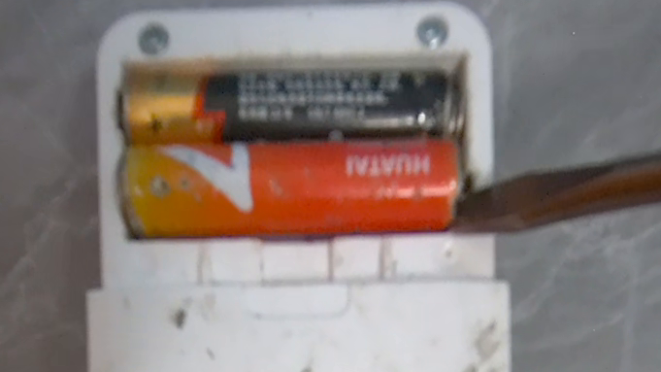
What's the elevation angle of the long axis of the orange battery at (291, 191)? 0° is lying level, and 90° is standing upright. 11°
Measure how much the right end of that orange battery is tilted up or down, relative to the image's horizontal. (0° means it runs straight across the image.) 2° up
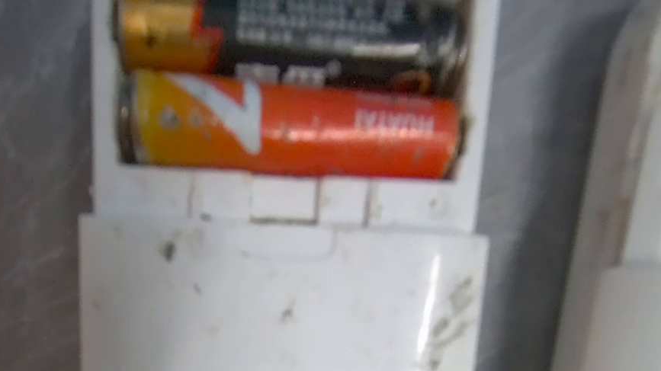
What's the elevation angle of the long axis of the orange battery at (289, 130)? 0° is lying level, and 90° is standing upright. 16°
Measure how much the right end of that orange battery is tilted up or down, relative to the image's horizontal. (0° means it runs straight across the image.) 6° down
